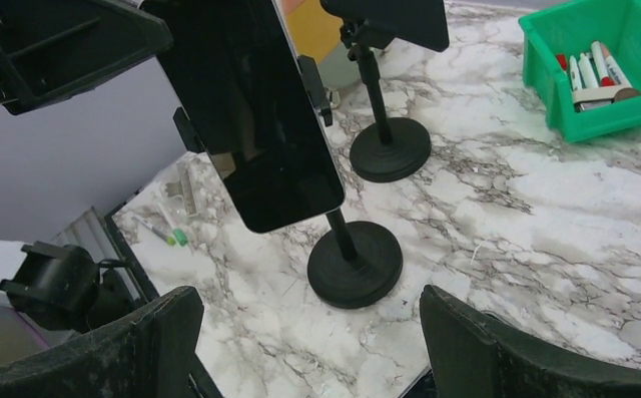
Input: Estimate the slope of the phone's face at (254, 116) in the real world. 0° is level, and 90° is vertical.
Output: 65°
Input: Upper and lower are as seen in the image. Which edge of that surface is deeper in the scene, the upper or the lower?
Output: the lower edge
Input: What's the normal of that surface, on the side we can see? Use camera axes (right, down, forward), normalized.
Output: x=0.00, y=0.37, z=-0.93
